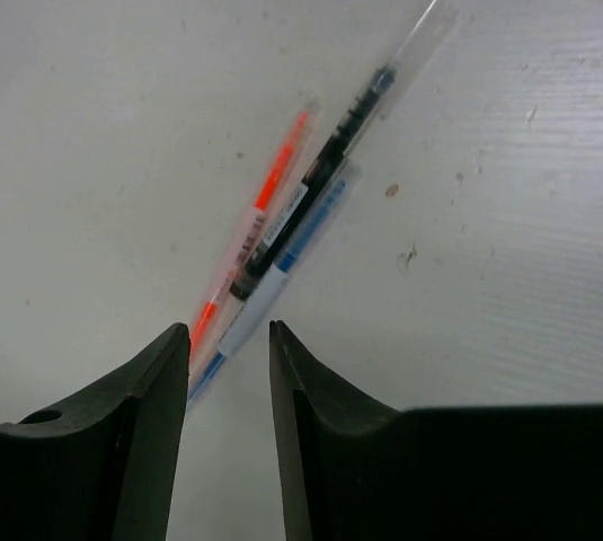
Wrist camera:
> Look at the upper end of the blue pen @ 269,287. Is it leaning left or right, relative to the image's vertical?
Right.
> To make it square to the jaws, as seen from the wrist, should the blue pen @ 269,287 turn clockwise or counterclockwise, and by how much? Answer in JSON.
{"turn": "counterclockwise", "degrees": 35}
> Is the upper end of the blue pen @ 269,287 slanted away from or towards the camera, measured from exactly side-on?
Towards.
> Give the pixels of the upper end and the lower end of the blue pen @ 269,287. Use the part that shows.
350,170 and 189,403
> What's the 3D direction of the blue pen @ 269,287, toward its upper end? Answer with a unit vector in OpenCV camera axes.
[0.55, -0.79, -0.27]
